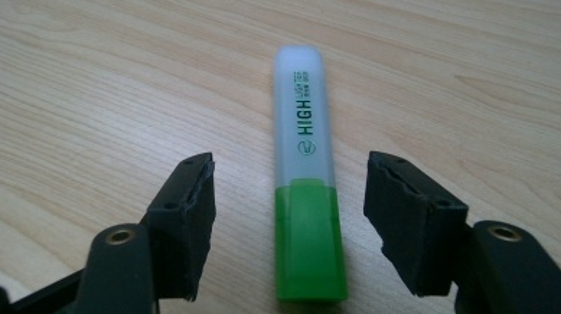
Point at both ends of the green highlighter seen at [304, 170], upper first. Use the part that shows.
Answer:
[297, 45] and [311, 300]
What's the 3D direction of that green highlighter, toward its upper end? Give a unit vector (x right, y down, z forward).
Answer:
[-0.01, -0.87, 0.50]
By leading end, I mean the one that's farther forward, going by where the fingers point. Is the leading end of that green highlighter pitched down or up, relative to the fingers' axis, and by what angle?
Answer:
41° up.
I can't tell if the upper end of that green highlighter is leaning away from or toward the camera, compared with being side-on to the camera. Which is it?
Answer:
Away.
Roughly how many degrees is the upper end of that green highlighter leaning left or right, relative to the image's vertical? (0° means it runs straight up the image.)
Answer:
3° left.
